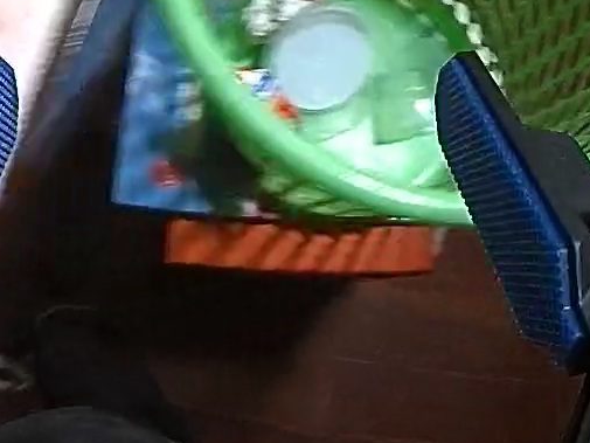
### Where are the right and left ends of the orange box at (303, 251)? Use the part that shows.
(442, 251) and (163, 242)

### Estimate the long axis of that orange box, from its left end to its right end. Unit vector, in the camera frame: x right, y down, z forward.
(0.99, 0.06, 0.13)

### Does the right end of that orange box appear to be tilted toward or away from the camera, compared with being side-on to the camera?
away

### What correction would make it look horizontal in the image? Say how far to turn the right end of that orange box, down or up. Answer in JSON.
{"turn": "up", "degrees": 2}

